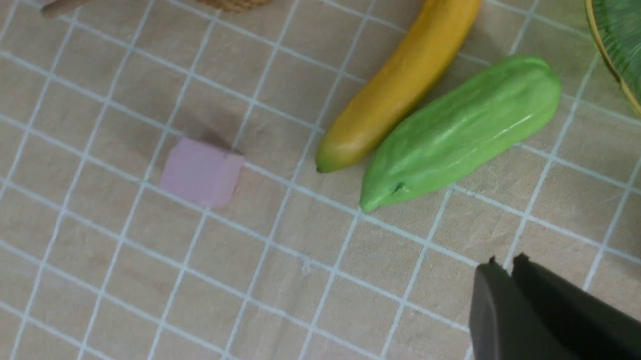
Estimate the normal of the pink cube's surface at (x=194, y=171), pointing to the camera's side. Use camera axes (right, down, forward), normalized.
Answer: x=-0.16, y=-0.03, z=-0.99
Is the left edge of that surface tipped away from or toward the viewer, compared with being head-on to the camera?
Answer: Away
